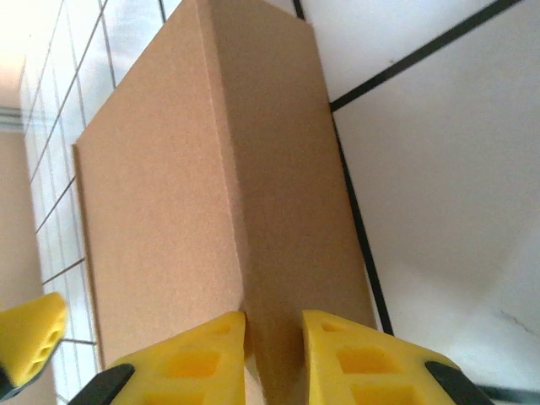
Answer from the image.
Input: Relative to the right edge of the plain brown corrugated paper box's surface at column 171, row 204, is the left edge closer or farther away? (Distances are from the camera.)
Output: Farther away
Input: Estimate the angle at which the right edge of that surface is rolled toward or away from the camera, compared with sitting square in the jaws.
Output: Toward by 45 degrees
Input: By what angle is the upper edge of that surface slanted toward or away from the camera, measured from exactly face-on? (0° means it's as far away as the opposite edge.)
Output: Toward by 6 degrees
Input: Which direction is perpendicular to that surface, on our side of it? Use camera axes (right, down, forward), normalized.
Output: x=-0.72, y=0.04, z=-0.69
